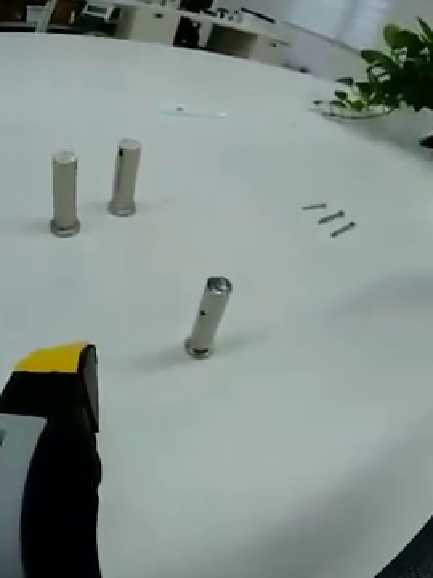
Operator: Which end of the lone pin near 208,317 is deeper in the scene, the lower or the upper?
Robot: Lower
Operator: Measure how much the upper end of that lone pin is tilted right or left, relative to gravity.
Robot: 0 deg
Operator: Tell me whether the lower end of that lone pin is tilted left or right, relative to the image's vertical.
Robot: Left
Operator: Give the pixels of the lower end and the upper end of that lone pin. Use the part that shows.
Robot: 194,358 and 223,276
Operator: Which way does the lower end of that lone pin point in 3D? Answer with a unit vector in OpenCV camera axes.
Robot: [-0.23, 0.65, 0.72]
